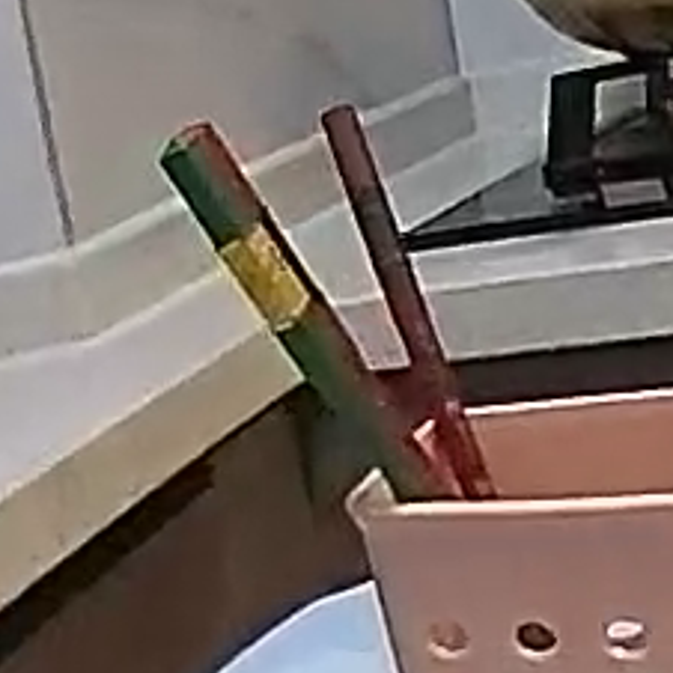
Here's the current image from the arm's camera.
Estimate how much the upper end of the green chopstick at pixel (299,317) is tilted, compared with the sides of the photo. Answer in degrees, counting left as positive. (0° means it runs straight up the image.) 34
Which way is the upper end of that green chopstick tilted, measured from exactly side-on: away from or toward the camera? toward
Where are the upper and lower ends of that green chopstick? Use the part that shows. (179,132) and (423,501)
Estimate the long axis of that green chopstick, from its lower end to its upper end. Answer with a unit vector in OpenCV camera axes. (-0.54, -0.78, -0.33)
